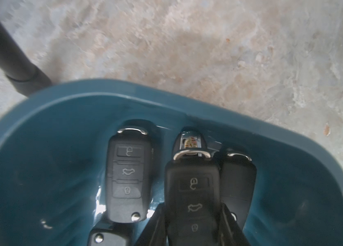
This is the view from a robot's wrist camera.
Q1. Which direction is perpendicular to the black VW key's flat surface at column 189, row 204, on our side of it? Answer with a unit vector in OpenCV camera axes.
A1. [-0.05, -0.09, -0.99]

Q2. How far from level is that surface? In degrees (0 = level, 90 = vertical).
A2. 9 degrees

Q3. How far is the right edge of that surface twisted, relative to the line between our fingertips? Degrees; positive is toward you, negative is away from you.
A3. -6

